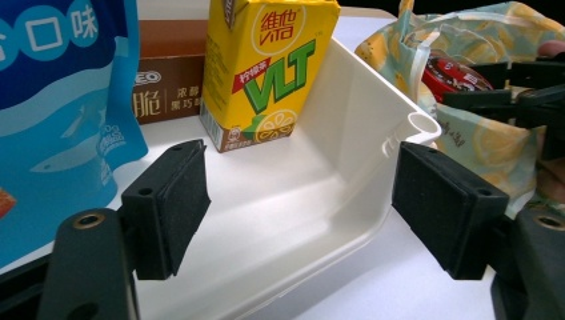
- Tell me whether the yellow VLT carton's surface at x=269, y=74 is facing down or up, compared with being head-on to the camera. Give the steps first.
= Normal (right, down, forward): (0.51, 0.71, -0.49)
Result: down
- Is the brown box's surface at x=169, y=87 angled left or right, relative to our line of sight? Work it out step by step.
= Normal (right, down, forward): (0.51, 0.71, -0.48)
Result: right
